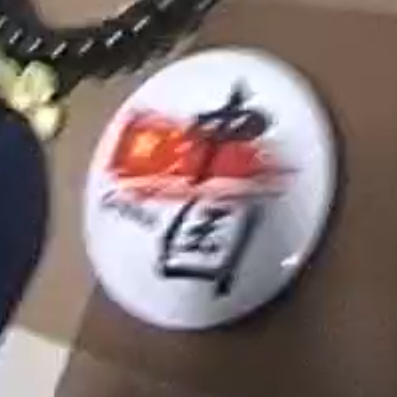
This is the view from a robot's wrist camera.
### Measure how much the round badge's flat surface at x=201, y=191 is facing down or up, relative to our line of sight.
23 degrees up

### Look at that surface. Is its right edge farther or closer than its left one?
closer

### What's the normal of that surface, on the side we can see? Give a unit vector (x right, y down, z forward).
x=-0.53, y=-0.32, z=-0.78

